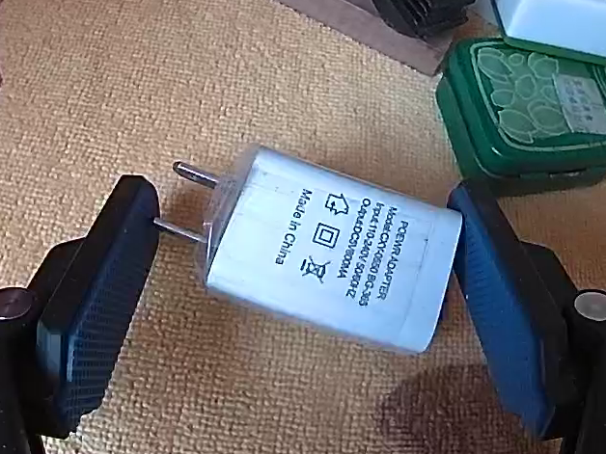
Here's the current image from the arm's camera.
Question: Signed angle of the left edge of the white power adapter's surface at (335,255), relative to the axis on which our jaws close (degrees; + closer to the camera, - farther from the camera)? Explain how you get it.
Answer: Normal (right, down, forward): [0.09, -0.23, -0.97]
Line between the fingertips: [1.00, 0.00, 0.02]
Result: 4

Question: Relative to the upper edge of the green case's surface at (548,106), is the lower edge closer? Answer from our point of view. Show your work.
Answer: Normal (right, down, forward): [0.17, -0.43, -0.89]
Result: yes

